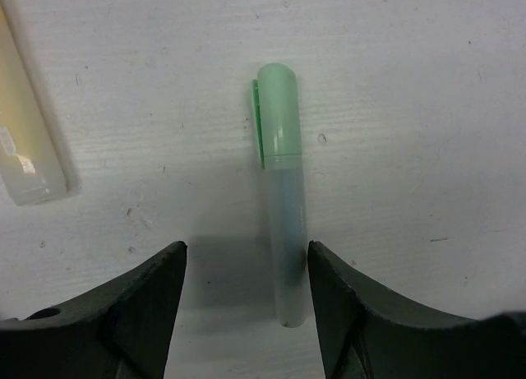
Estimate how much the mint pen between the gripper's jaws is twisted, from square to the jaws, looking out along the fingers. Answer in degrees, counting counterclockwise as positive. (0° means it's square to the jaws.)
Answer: 8
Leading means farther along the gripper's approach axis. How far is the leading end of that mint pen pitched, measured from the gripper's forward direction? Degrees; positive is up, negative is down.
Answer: 50
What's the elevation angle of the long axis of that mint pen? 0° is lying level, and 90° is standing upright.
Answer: 3°.
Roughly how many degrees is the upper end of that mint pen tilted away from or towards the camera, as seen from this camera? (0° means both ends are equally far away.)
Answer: 9° towards.
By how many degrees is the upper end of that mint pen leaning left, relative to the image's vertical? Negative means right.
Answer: 5
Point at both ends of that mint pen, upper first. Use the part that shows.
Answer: <273, 63> and <296, 326>
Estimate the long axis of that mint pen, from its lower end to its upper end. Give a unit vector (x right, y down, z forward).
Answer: [-0.10, -0.99, -0.11]
